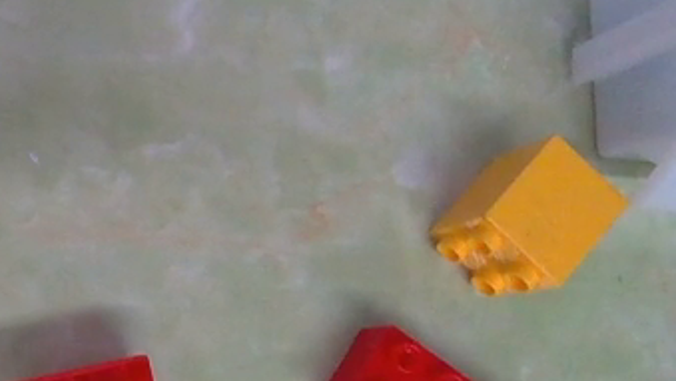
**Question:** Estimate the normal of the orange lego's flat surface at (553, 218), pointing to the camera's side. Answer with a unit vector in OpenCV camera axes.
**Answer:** x=0.41, y=-0.22, z=-0.88

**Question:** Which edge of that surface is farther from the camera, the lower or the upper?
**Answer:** Upper.

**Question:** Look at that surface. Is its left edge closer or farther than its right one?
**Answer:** Closer.

